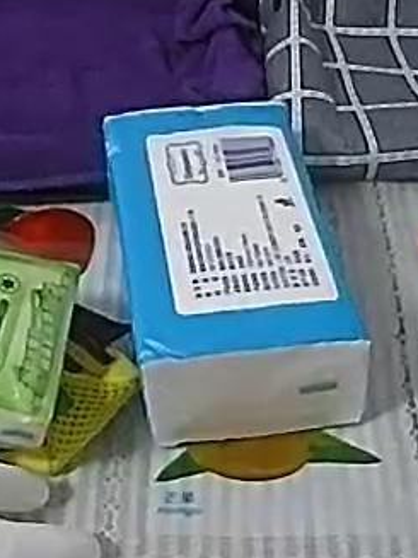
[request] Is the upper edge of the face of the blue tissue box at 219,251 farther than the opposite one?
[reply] yes
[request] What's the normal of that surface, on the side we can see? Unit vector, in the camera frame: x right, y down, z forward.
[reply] [0.01, -0.70, -0.71]
